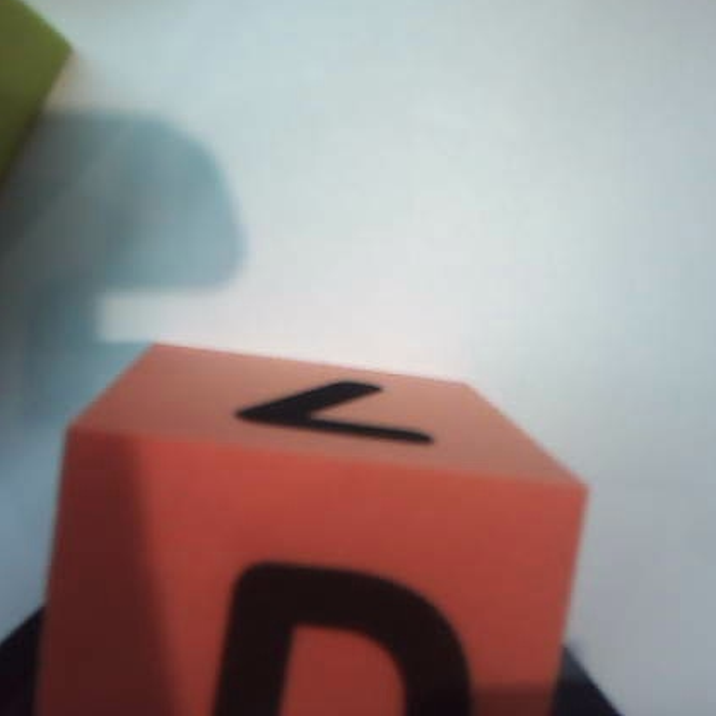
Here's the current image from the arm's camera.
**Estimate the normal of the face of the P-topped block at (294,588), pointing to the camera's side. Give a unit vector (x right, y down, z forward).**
[0.13, 0.17, -0.98]

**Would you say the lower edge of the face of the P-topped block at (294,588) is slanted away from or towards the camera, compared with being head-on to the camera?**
away from the camera

